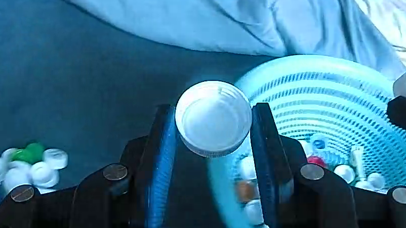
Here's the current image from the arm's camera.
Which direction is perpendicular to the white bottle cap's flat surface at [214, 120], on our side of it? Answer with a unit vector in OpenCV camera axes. [0.01, -0.22, -0.98]
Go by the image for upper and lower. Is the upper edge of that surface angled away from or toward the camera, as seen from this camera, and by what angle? 12 degrees away from the camera.
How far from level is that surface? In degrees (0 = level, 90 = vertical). 30 degrees.
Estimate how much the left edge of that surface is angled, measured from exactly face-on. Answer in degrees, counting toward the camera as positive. 3
